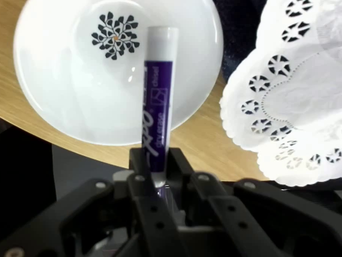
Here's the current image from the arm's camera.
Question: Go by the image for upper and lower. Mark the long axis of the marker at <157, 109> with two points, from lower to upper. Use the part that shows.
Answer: <154, 187> and <161, 26>

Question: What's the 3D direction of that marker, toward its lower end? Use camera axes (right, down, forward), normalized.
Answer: x=-0.06, y=0.94, z=0.33

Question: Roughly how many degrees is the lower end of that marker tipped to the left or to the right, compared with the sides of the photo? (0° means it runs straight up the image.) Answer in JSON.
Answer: {"direction": "left", "degrees": 3}

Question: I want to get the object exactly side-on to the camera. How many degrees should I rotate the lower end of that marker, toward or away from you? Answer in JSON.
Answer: {"turn": "toward", "degrees": 17}

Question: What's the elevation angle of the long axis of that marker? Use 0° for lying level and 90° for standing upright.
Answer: 22 deg.

